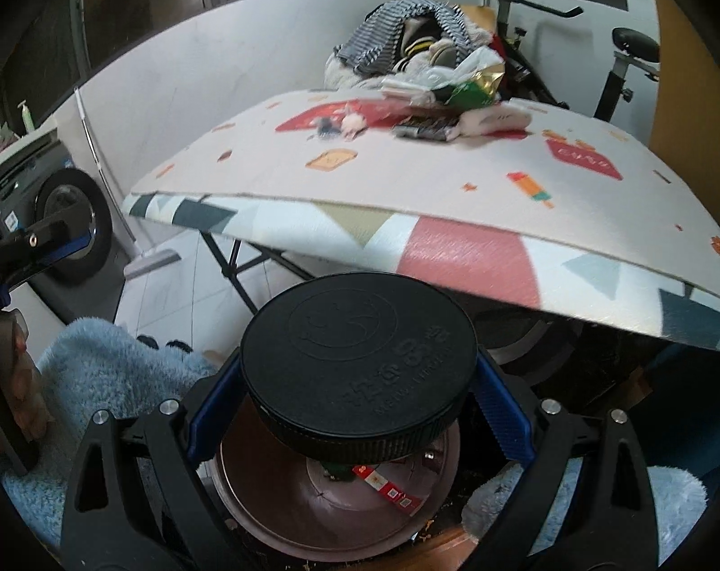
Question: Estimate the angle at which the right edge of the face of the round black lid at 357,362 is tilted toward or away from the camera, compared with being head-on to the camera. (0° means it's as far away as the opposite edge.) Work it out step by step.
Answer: Normal (right, down, forward): (-0.03, -0.79, -0.61)
Result: toward by 2°

